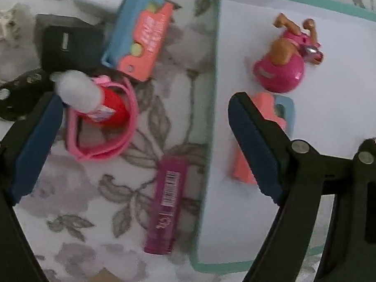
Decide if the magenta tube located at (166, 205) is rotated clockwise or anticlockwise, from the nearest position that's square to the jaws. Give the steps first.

Ends: upper (172, 155); lower (158, 254)
Axis, lower to upper (right, down, forward): x=0.08, y=-1.00, z=0.04
Fingers: x=-0.16, y=-0.65, z=0.74
Result: Clockwise.

